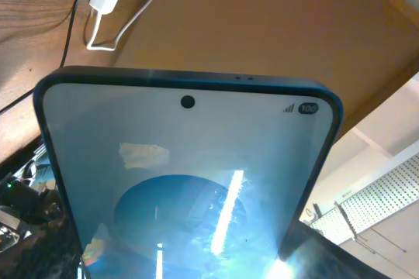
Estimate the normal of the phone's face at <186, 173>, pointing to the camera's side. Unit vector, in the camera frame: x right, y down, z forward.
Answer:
(0.06, 0.46, -0.89)
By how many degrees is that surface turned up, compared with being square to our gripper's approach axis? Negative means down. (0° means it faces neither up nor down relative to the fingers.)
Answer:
-1
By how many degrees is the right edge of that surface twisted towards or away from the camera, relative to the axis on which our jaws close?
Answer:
1 deg towards the camera.
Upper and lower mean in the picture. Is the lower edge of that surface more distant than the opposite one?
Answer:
Yes.
